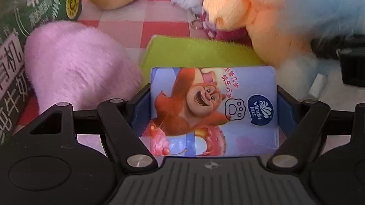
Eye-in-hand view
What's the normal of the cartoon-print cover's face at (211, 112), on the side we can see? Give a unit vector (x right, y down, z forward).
[-0.13, -0.16, -0.98]
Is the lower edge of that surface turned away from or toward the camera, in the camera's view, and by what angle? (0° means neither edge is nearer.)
7° toward
